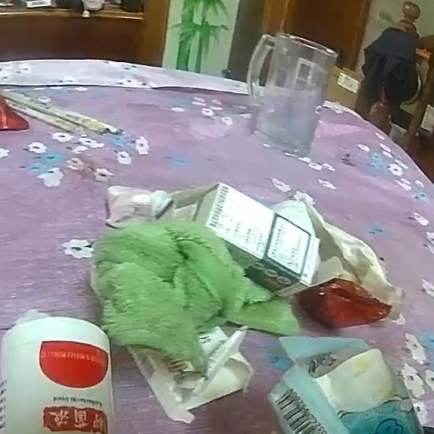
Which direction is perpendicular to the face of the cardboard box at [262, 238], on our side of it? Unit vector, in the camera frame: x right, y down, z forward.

x=0.40, y=-0.36, z=-0.84

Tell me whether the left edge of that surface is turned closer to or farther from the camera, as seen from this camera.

closer

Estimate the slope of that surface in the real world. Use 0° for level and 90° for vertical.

35 degrees

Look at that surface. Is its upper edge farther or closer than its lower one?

farther

